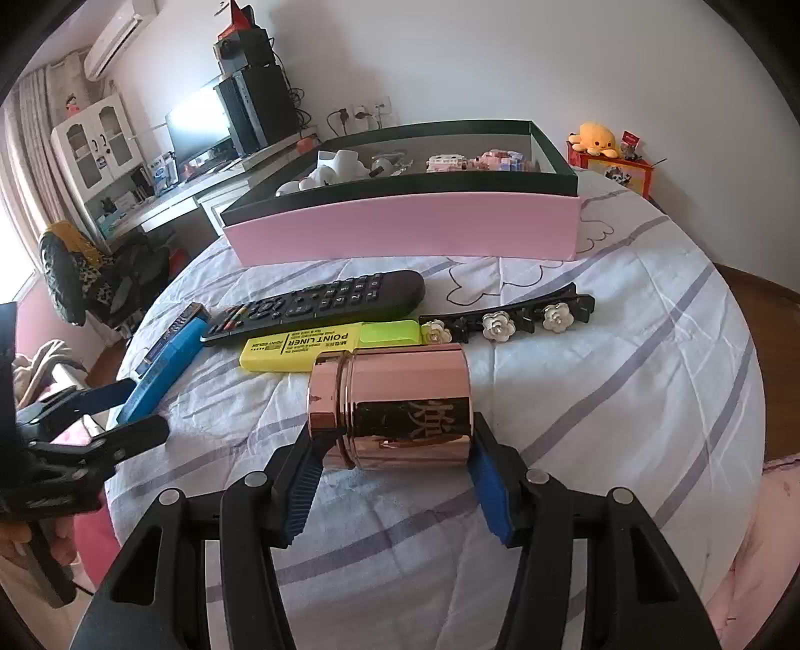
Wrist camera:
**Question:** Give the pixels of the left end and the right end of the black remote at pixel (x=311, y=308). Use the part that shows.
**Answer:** (x=199, y=332) and (x=425, y=289)

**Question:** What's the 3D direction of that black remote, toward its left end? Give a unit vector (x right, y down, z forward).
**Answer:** [-0.98, 0.14, 0.14]

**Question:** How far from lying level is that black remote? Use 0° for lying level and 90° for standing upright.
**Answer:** 1 deg

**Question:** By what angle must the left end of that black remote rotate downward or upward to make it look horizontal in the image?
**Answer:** Turn it 11 deg up

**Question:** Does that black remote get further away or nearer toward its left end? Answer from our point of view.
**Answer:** Further away

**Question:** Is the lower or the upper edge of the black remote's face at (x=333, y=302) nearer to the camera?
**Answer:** Lower

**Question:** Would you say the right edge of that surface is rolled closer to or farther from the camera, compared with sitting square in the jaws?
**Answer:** Closer

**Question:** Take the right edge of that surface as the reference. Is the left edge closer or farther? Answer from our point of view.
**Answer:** Farther

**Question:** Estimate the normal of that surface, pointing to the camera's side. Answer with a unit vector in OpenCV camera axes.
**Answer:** [-0.20, -0.68, -0.70]

